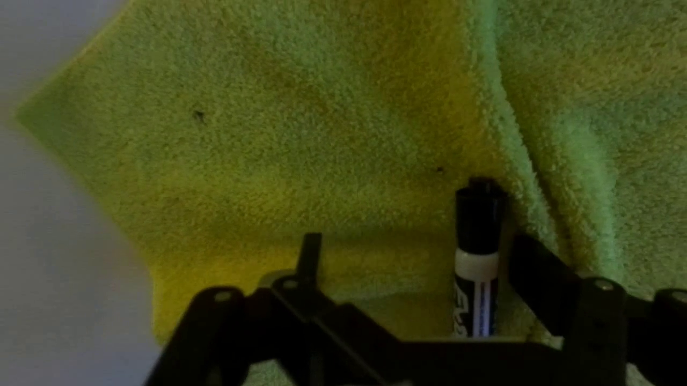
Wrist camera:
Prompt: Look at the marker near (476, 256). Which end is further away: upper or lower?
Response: lower

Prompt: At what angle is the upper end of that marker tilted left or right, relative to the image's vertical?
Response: right by 4°

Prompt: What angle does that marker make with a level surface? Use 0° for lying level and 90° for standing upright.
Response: 3°

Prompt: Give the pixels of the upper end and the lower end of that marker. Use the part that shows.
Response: (482, 177) and (471, 338)

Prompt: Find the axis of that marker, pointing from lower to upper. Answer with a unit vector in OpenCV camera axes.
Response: x=-0.02, y=-0.97, z=-0.24

